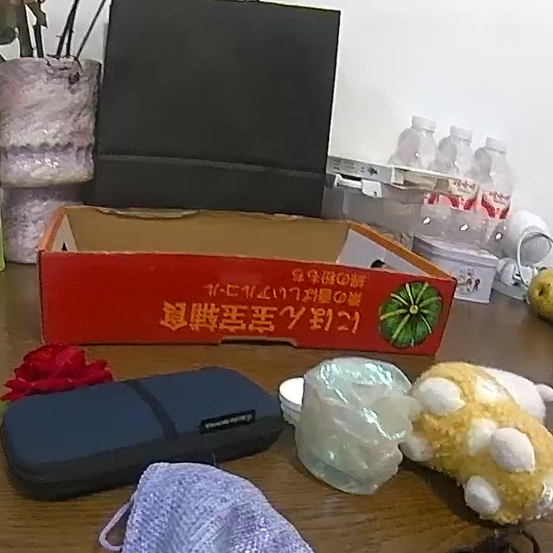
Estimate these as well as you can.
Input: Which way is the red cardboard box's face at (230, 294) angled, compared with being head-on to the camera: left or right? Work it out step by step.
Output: Normal (right, down, forward): (0.26, 0.32, -0.91)
Result: right
